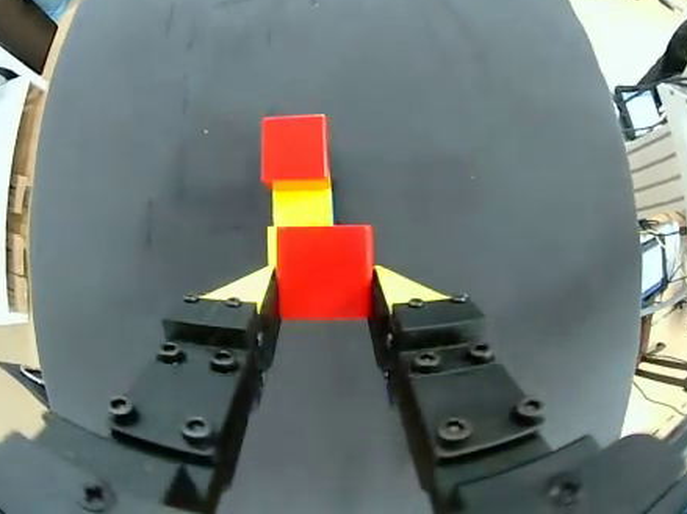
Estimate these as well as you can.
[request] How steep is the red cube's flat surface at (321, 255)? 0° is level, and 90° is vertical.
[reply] 19 degrees
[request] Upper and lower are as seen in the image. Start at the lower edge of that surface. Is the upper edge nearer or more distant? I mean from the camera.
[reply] more distant
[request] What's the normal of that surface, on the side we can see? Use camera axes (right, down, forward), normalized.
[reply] (0.04, -0.28, -0.96)
